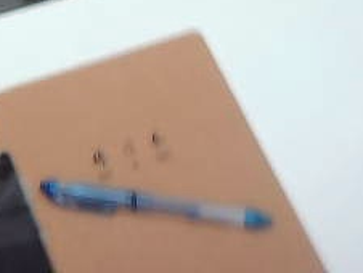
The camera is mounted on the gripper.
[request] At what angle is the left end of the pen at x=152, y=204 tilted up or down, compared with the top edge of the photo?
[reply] 7 degrees up
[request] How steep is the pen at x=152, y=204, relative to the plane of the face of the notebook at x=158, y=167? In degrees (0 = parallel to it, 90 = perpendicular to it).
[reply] 3 degrees
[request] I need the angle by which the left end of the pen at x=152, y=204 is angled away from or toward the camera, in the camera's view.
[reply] 4 degrees away from the camera
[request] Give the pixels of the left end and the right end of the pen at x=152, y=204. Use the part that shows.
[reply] x=40, y=190 and x=270, y=219
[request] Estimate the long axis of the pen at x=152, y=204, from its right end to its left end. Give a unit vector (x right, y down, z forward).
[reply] x=-1.00, y=-0.07, z=0.03
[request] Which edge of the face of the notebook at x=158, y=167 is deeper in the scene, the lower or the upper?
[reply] the upper edge
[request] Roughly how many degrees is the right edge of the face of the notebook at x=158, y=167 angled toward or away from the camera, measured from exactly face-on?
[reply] 4 degrees toward the camera
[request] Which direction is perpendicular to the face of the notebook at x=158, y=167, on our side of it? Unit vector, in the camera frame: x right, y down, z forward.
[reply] x=-0.04, y=-0.54, z=-0.84
